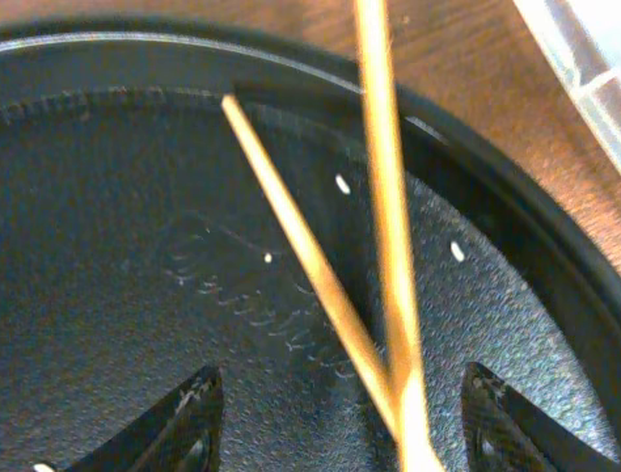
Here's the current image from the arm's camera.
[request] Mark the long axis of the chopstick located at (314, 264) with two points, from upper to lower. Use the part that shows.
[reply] (226, 96) and (405, 434)
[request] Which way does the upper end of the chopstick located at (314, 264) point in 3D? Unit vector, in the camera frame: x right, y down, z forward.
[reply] [-0.46, -0.86, 0.22]
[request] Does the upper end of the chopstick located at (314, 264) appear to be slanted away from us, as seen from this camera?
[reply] yes
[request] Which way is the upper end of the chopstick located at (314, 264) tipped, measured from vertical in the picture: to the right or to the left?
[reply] left
